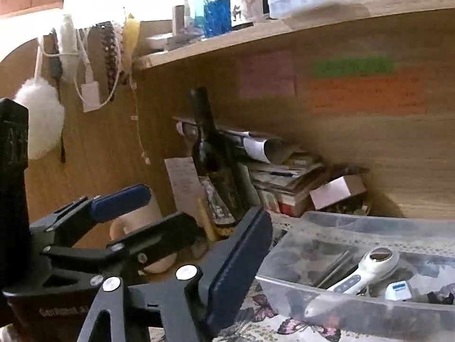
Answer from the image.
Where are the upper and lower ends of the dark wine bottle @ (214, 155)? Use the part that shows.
(193, 88) and (240, 221)

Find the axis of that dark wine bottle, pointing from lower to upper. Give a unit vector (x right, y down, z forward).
x=-0.36, y=-0.93, z=-0.09

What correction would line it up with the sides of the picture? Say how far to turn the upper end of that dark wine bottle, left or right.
turn it 19 deg right

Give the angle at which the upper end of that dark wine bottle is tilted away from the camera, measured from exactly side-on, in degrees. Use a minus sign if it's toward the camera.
-2

